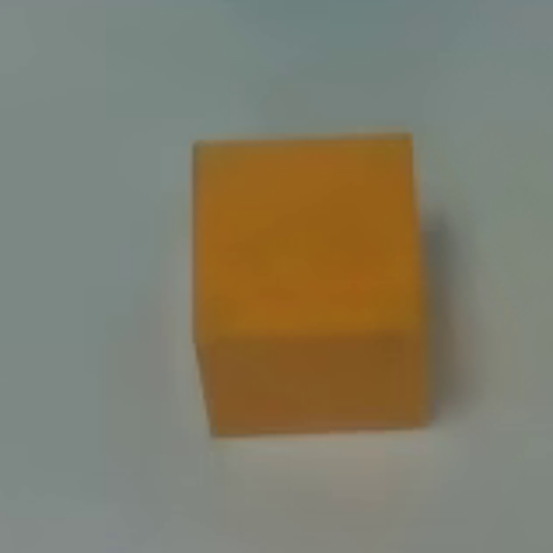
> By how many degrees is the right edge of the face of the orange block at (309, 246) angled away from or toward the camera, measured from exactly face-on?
2° toward
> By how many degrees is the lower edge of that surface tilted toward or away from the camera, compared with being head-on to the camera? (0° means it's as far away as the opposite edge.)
29° toward
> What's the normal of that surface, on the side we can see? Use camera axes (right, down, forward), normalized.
(-0.04, -0.48, -0.88)
